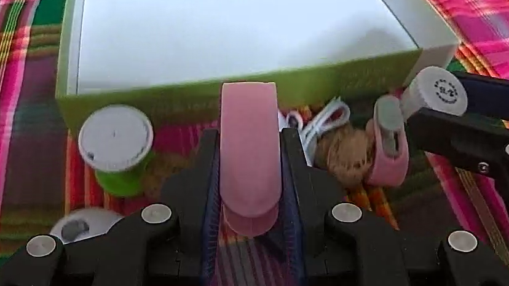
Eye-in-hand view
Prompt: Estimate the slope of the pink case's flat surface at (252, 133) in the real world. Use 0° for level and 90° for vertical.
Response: 8°.

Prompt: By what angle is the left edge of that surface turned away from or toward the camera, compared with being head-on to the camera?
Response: Toward by 1°.

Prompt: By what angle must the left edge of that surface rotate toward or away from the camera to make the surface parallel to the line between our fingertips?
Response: Turn it toward the camera by 1°.

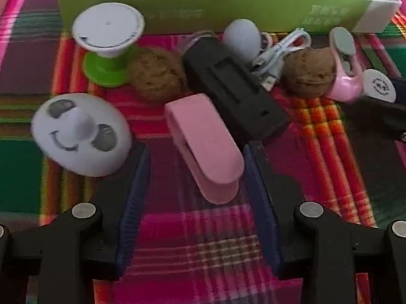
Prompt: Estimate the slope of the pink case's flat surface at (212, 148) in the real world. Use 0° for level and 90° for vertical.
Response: 9°.

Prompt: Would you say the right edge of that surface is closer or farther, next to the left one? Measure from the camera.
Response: Farther.

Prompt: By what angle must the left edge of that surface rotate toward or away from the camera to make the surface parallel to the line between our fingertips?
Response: Turn it away from the camera by 5°.

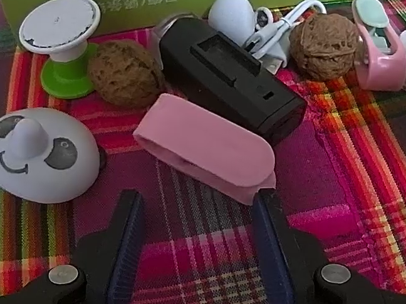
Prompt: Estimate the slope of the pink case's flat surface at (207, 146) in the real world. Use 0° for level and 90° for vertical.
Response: 10°.

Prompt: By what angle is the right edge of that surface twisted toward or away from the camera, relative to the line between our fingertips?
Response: Toward by 7°.

